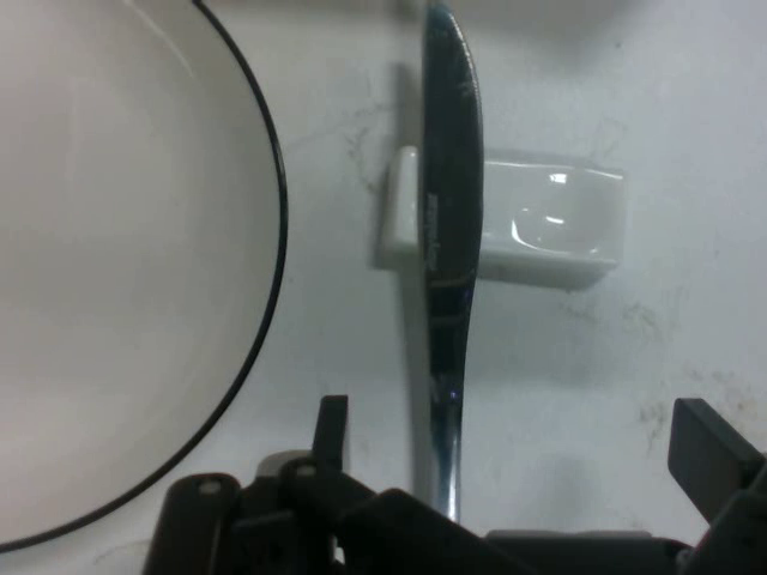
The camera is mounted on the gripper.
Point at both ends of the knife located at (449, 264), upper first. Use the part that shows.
(455, 2) and (444, 520)
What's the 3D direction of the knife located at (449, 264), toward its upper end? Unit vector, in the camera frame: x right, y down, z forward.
[0.01, -0.99, -0.11]
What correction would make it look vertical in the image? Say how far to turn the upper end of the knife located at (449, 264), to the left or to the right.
Turn it 1 deg left
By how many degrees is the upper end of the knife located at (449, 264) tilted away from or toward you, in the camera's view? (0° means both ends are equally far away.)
5 deg toward
